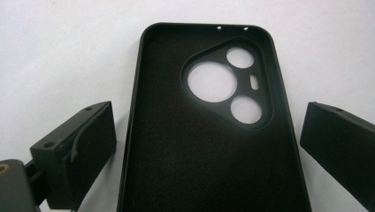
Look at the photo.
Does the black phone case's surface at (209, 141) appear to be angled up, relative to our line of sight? Yes
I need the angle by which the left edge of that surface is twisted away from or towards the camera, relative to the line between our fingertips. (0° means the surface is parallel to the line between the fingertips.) Towards the camera by 1°
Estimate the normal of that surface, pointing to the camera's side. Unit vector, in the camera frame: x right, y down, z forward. (0.02, -0.39, -0.92)
